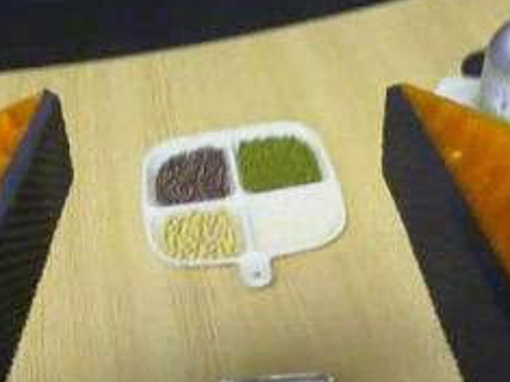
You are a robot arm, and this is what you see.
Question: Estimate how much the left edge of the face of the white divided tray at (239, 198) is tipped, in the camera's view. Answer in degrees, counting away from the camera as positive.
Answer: 10

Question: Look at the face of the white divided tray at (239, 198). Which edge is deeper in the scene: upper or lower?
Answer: upper

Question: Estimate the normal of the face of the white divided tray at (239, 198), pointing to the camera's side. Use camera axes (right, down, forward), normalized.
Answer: [-0.14, -0.56, -0.82]

